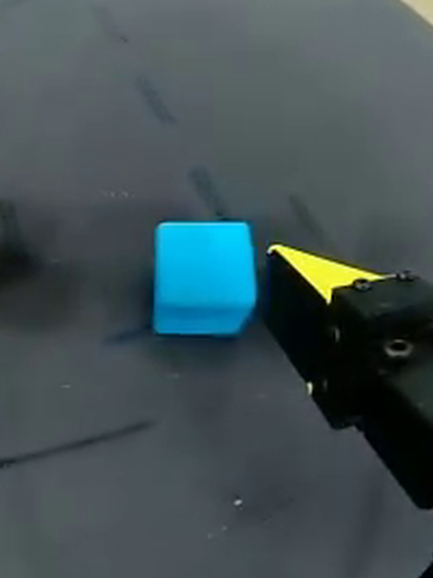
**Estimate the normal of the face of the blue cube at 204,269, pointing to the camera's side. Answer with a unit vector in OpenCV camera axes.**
x=0.14, y=-0.32, z=-0.94

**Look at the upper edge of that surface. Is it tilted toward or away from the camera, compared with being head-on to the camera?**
away

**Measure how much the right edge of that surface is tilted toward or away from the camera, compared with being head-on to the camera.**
7 degrees away

